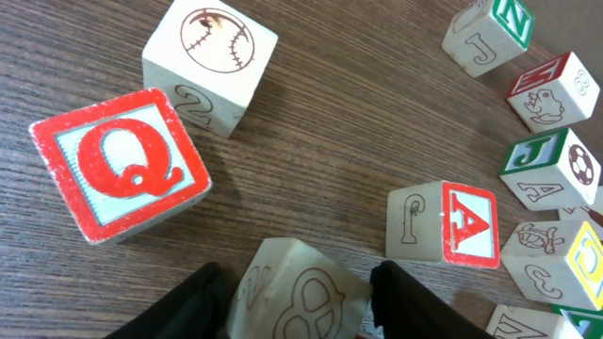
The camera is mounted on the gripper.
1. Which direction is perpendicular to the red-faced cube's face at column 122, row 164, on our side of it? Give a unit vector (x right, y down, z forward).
x=0.39, y=-0.21, z=-0.89
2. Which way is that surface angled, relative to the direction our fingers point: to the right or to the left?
right
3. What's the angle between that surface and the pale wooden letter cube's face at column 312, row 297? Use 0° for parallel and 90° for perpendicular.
3 degrees
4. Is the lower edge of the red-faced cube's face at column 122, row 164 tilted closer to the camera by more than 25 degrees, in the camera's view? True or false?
false
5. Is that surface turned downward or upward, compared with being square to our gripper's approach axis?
up
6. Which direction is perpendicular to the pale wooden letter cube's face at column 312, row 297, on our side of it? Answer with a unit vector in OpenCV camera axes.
x=0.34, y=-0.20, z=-0.92
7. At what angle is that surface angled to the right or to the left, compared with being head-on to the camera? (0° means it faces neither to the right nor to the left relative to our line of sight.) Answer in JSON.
{"direction": "right", "degrees": 22}
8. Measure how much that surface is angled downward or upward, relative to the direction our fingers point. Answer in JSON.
{"direction": "up", "degrees": 38}
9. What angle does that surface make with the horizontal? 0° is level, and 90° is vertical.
4 degrees
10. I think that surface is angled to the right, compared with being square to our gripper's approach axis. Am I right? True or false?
true
